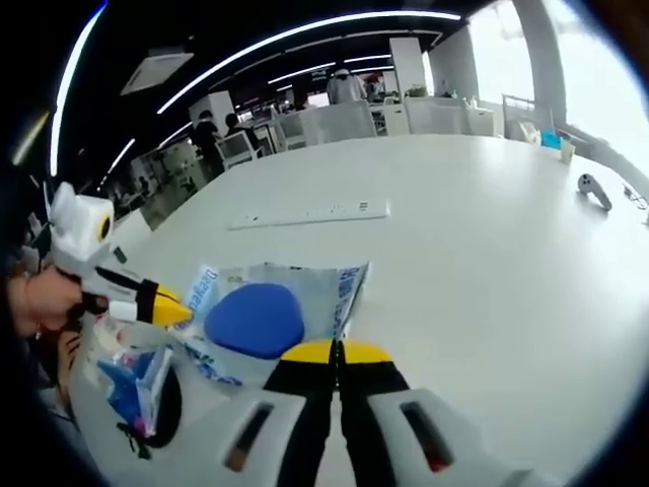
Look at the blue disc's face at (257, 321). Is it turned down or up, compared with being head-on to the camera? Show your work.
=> Normal (right, down, forward): x=-0.33, y=-0.73, z=-0.60
Result: up
